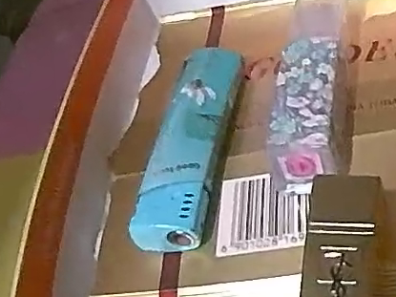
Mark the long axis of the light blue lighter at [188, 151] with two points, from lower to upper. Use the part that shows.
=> [164, 258] and [221, 46]
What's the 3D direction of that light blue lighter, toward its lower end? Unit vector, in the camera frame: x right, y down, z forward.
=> (-0.21, 0.74, -0.64)
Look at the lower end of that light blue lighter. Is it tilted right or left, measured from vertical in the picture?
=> Left.
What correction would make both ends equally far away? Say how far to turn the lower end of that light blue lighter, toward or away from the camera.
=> Turn it 41° away from the camera.
